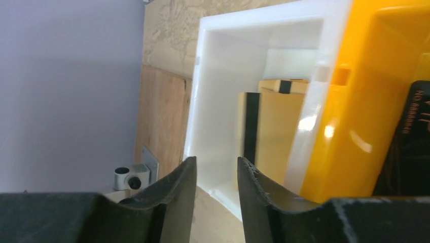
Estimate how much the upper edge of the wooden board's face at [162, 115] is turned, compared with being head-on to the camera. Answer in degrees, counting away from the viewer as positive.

1

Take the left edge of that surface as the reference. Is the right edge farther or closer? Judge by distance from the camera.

Closer.

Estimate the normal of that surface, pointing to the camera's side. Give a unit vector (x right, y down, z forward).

[-0.80, 0.00, -0.60]

